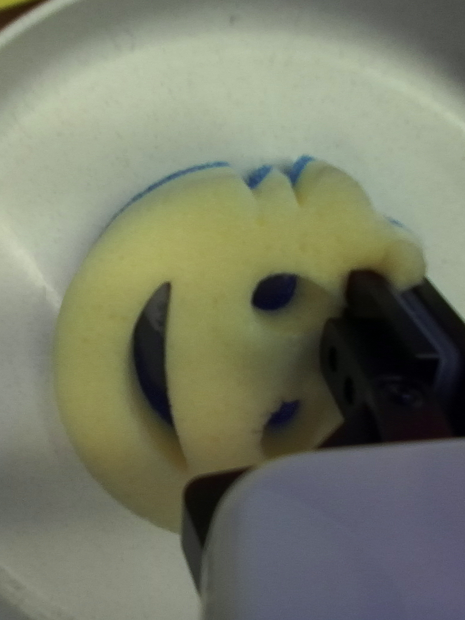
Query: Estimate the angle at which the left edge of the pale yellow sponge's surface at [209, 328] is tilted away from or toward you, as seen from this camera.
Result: 0 degrees
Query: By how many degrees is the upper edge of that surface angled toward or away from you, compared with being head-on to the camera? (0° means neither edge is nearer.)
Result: Toward by 19 degrees
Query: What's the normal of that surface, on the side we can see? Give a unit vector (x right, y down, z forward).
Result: [0.04, 0.29, -0.96]
